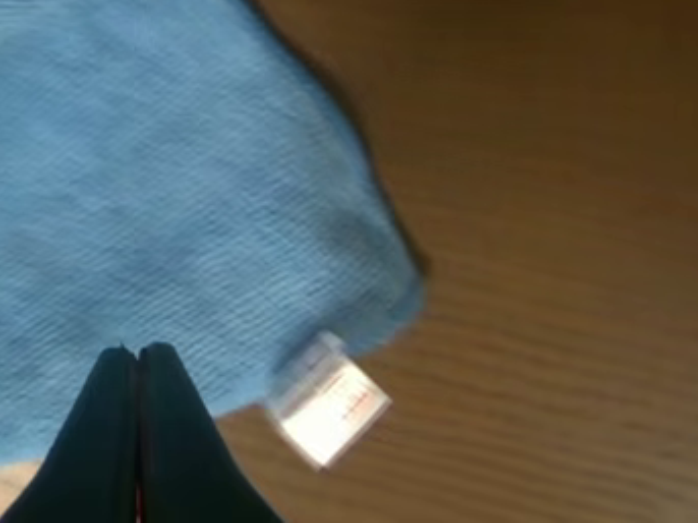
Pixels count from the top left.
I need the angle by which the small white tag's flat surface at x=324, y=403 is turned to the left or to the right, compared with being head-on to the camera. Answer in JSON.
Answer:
{"direction": "right", "degrees": 10}
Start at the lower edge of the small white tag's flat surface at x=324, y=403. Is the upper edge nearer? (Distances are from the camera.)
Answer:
Yes
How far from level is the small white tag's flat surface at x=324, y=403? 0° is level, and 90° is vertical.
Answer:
1°
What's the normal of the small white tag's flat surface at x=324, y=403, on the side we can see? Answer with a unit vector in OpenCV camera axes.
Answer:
(0.20, 0.36, -0.91)
